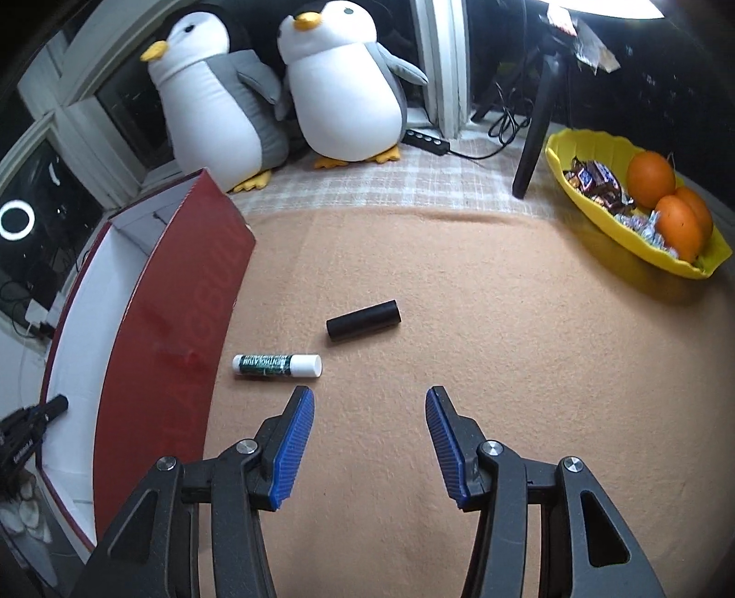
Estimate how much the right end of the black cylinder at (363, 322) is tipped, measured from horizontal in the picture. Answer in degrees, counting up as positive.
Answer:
16
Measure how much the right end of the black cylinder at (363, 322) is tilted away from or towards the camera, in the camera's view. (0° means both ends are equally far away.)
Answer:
towards by 6 degrees
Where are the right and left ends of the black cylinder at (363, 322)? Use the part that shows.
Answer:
(398, 311) and (327, 332)
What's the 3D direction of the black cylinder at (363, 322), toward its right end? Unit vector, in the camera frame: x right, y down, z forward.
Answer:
x=0.96, y=-0.29, z=-0.07
